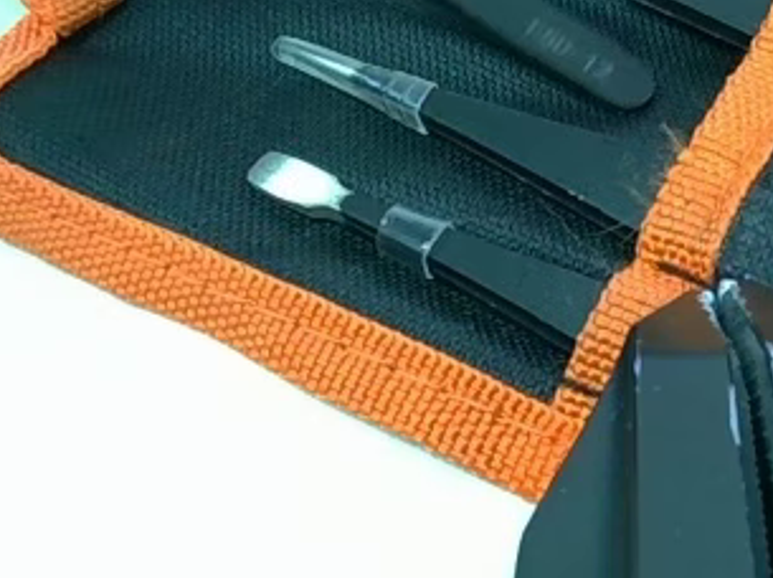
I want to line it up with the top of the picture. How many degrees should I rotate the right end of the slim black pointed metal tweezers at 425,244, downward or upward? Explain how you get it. Ends: right 588,319; left 253,164
Result: turn it 25 degrees up
